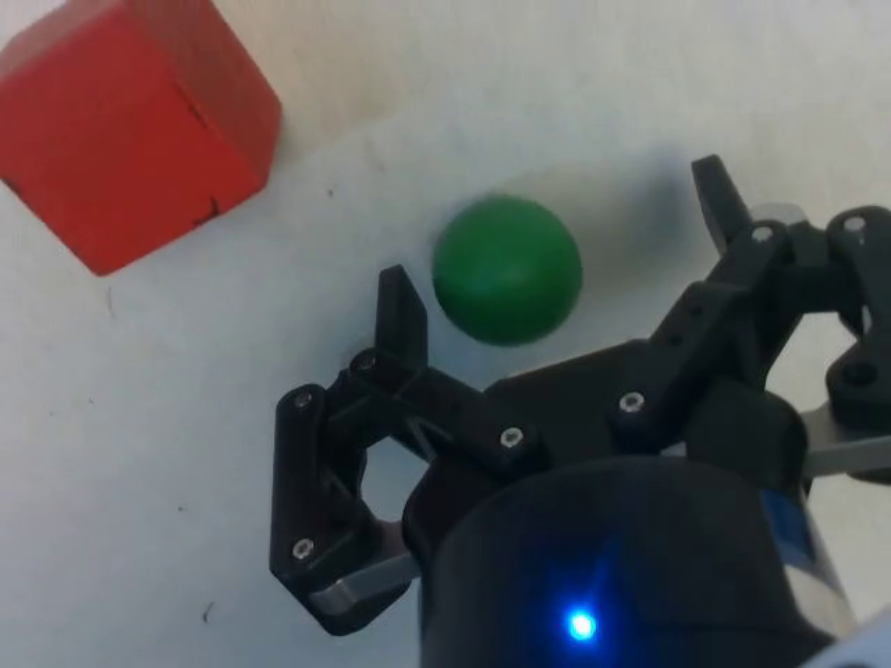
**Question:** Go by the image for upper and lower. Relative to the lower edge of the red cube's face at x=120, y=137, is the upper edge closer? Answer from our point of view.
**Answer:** Yep.

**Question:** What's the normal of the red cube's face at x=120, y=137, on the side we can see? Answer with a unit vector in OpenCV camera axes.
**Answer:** (0.09, 0.65, -0.75)

